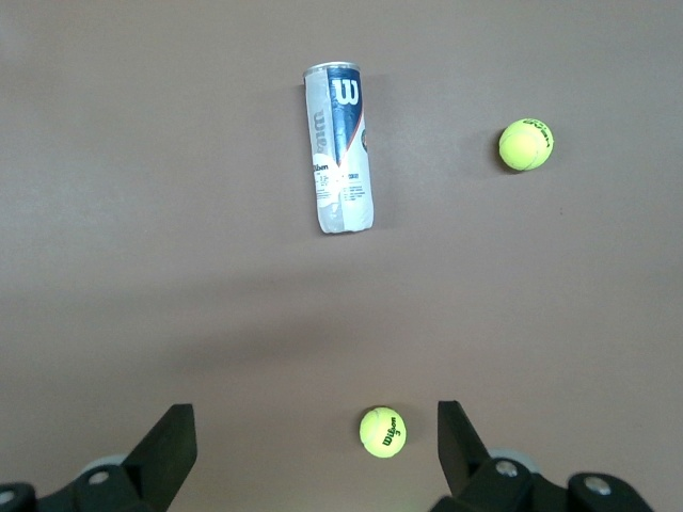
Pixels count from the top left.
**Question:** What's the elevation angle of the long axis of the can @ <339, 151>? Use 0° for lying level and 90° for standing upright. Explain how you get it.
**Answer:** Ends: upper <332, 62>; lower <346, 232>
Axis, lower to upper (right, down, forward): [-0.08, -0.99, -0.15]
Up: [-0.02, 0.13, -0.99]
Result: 1°

